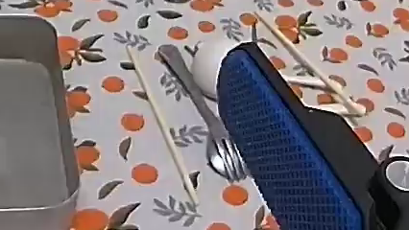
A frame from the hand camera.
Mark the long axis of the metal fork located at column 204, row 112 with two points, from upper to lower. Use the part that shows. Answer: column 167, row 43 and column 239, row 182
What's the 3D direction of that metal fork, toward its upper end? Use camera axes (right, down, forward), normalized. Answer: (-0.38, -0.72, 0.58)
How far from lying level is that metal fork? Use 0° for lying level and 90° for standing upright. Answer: 1°.
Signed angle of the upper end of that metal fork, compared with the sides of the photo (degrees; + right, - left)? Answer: -27
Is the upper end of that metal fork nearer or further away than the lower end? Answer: Further away.
